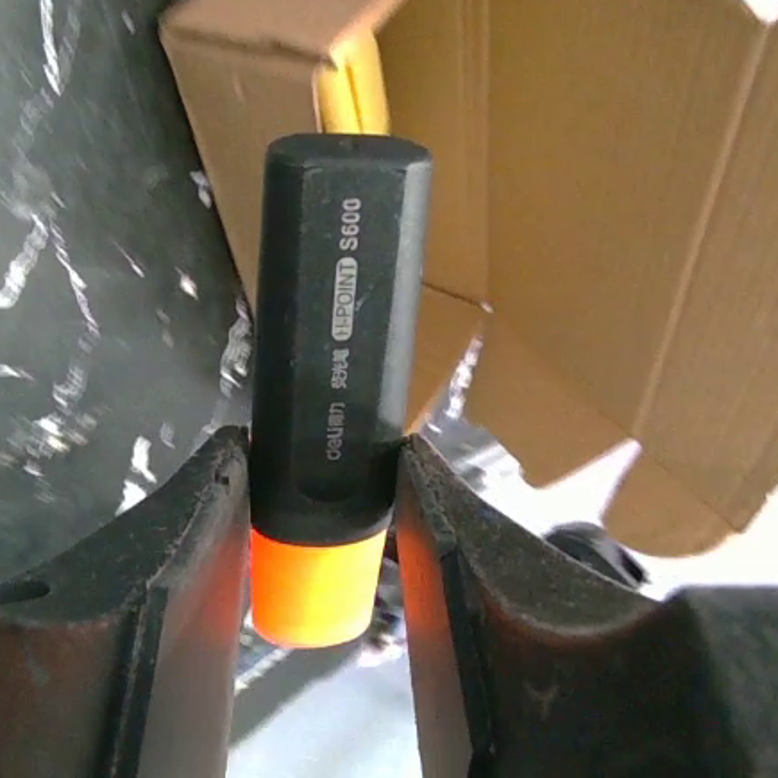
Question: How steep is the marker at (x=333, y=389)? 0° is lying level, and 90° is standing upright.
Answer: 4 degrees.

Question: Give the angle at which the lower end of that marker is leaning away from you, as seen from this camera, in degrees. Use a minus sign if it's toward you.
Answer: 32

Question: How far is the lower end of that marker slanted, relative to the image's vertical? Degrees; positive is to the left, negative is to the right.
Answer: 5

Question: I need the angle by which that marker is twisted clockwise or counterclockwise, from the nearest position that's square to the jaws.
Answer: Clockwise by 4 degrees.

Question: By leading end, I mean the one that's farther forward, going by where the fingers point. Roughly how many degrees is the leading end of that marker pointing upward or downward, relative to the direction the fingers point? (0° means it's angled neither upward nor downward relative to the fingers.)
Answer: Upward by 66 degrees.

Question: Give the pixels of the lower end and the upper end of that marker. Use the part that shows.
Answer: (x=312, y=649) and (x=354, y=135)

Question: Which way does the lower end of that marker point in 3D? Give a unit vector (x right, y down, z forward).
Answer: [-0.10, 0.88, 0.47]

